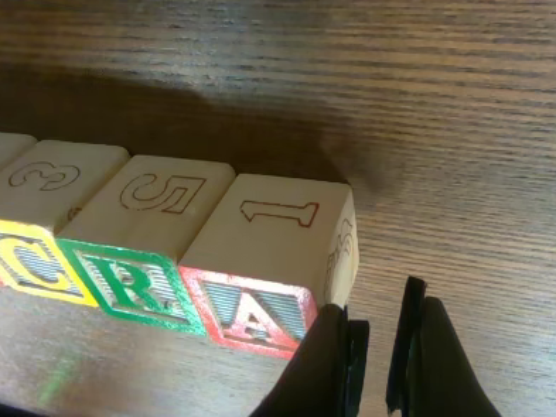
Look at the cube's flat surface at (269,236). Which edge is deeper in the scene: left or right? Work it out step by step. Normal (right, down, forward): (-0.16, -0.70, -0.70)
Result: The left edge
